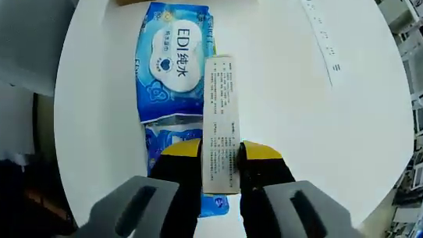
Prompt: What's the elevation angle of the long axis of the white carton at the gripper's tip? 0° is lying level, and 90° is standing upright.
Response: 17°

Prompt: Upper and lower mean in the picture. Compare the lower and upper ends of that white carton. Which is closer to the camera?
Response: The lower end

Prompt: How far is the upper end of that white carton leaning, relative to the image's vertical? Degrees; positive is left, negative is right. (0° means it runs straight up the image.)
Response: -1

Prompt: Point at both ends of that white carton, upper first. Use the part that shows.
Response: (222,55) and (218,194)

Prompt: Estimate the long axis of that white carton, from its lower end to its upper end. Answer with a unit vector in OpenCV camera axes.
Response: x=0.05, y=-0.94, z=0.34

